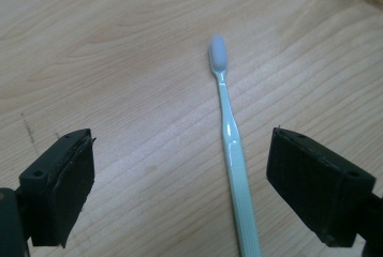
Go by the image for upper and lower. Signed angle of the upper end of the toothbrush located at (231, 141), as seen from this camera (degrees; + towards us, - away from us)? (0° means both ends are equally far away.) -9
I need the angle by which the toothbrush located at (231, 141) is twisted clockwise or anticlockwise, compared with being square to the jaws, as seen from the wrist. 6° anticlockwise
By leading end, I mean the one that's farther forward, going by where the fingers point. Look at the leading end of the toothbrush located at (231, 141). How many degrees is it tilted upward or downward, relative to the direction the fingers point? 60° up
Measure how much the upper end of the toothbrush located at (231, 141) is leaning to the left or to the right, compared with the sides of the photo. 10° left
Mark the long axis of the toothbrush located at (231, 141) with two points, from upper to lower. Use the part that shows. (213, 36) and (250, 256)
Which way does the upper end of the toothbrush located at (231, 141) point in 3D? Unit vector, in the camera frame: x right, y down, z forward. (-0.13, -0.97, 0.20)
